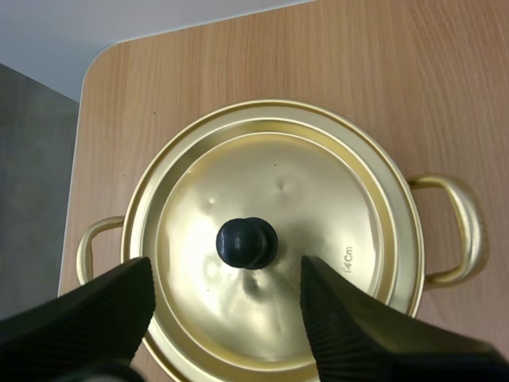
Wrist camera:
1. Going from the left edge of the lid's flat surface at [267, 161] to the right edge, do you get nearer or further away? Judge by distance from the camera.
Nearer.
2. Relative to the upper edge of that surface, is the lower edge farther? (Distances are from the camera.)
Nope.
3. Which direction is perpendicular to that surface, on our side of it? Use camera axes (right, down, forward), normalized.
(-0.27, -0.16, -0.95)
